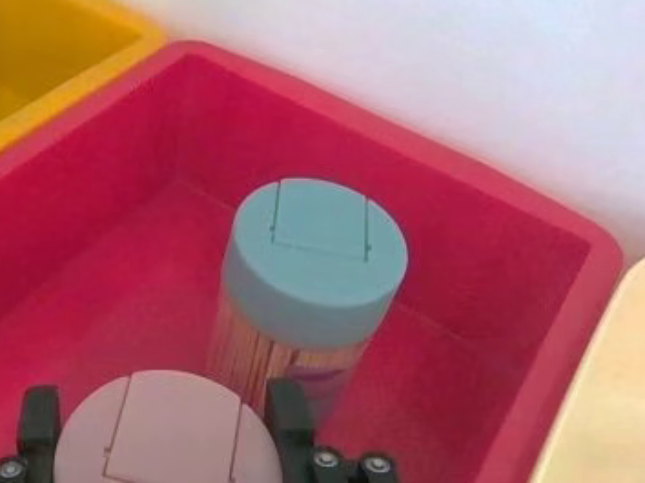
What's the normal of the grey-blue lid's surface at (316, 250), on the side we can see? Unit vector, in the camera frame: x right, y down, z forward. (0.25, -0.65, -0.72)
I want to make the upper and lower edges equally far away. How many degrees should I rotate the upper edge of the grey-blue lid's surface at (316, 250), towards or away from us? turn it 41 deg towards us
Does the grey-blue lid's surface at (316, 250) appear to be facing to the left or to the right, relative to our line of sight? right
